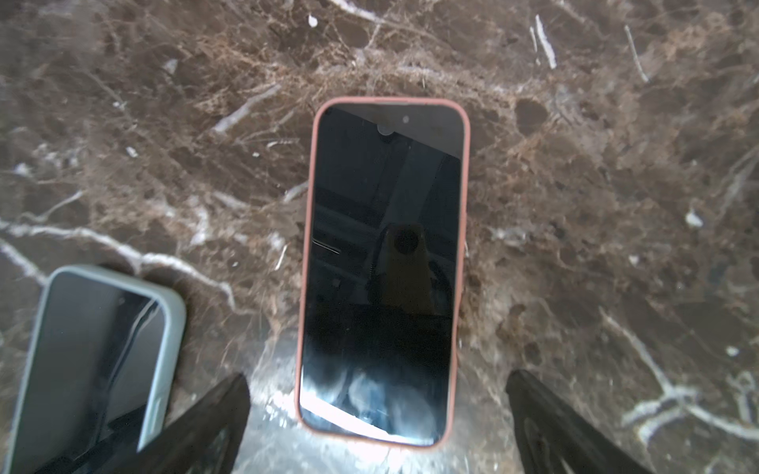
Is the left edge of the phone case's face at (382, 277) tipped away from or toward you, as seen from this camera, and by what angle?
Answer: Away by 4°
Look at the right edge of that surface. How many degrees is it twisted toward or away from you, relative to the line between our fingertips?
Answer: Toward by 4°
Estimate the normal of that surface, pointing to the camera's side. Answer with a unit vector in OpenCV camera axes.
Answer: x=-0.07, y=-0.03, z=-1.00
